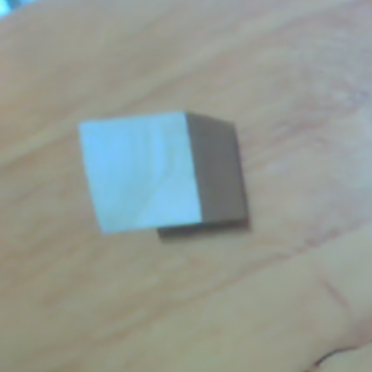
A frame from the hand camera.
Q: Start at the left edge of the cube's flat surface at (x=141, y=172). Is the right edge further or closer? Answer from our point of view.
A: Closer
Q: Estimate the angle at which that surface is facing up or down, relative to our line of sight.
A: 0°
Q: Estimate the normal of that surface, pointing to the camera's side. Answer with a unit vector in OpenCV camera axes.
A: (-0.42, 0.02, -0.91)
